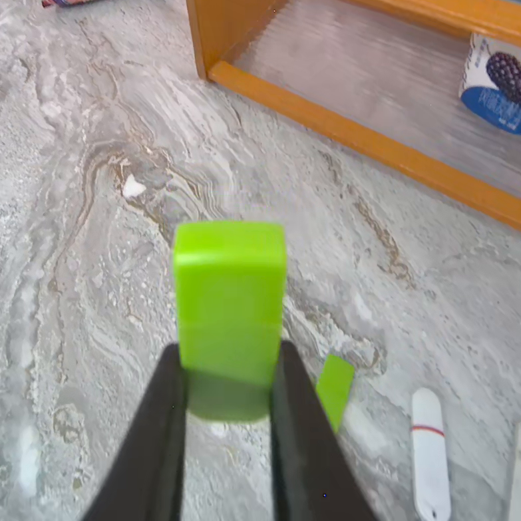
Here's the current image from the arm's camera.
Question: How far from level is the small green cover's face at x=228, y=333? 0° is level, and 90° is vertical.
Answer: 68°

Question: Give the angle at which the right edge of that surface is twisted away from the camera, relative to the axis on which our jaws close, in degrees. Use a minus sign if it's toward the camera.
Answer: -4

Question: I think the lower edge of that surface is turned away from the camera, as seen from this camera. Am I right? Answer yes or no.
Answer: yes

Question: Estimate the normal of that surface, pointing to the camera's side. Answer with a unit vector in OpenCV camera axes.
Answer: x=-0.01, y=0.68, z=-0.73

